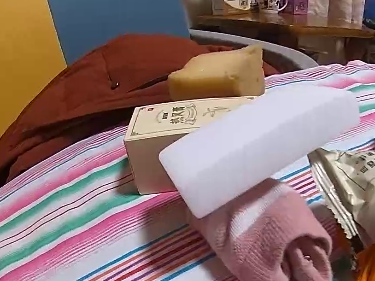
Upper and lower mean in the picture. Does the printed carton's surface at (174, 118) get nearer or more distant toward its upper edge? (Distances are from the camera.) More distant.
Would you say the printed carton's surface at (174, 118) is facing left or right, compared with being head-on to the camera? Left.
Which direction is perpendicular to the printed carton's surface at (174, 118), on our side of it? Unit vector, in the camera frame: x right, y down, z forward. x=-0.12, y=-0.83, z=-0.54
